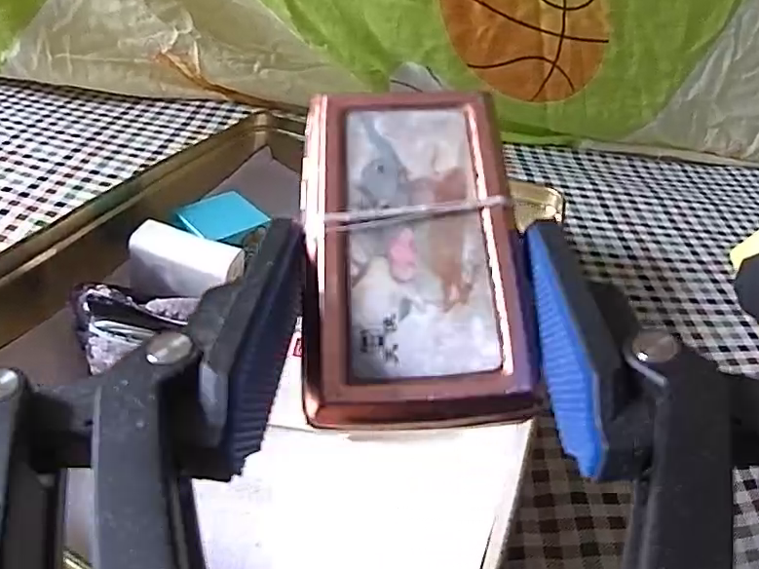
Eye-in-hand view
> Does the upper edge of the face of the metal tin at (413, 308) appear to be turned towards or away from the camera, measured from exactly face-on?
Away.
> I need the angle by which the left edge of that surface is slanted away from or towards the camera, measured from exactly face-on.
Towards by 6°.
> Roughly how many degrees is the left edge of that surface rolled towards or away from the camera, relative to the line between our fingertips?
Towards by 5°.
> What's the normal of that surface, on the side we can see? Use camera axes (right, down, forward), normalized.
[0.05, -0.25, -0.97]
